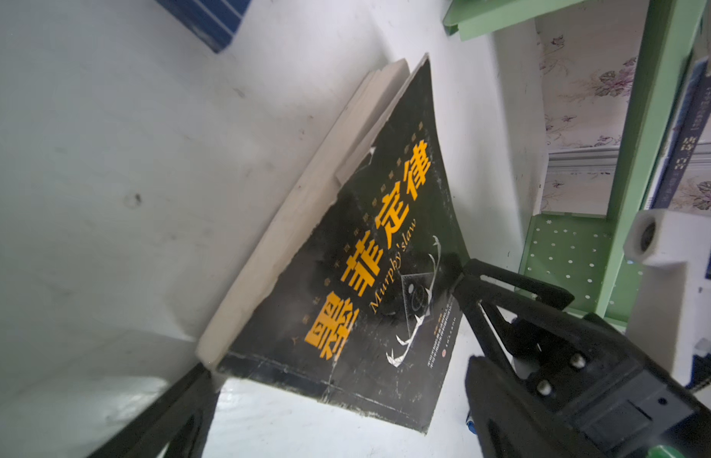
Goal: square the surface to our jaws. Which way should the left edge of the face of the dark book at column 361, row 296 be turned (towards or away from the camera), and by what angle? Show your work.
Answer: Normal (right, down, forward): [0.73, 0.19, -0.66]
Line between the fingertips: [1.00, 0.00, 0.06]
Result: Turn it away from the camera by 43 degrees
